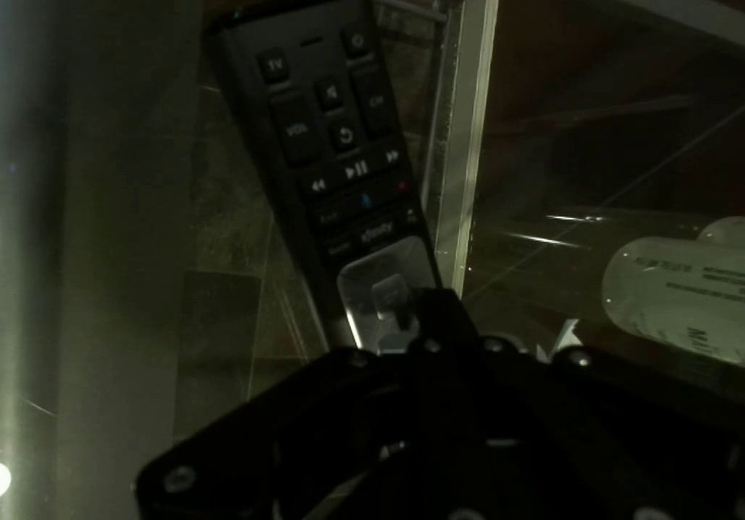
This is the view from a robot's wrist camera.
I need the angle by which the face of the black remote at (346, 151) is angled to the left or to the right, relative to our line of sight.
21° to the right
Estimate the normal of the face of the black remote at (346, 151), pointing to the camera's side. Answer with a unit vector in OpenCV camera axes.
(0.41, 0.15, -0.90)
